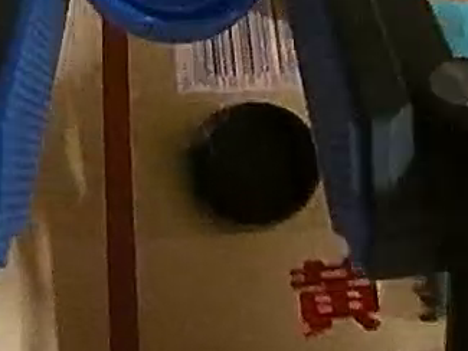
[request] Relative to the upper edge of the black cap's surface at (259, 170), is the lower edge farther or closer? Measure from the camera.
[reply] Closer
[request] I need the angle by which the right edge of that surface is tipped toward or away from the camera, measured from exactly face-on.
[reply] Away from the camera by 9°
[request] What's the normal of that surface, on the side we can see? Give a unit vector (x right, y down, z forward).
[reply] x=0.12, y=-0.13, z=-0.98
